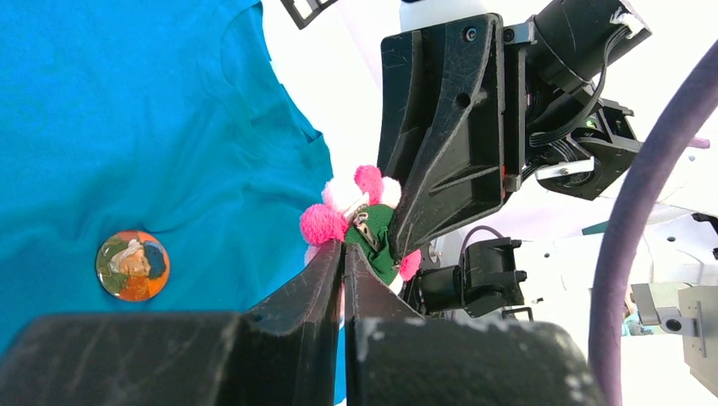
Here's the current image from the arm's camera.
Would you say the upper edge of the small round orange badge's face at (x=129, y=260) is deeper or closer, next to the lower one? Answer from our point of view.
deeper
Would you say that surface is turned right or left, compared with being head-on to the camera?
right
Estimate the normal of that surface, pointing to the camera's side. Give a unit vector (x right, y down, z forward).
(0.83, -0.31, -0.46)
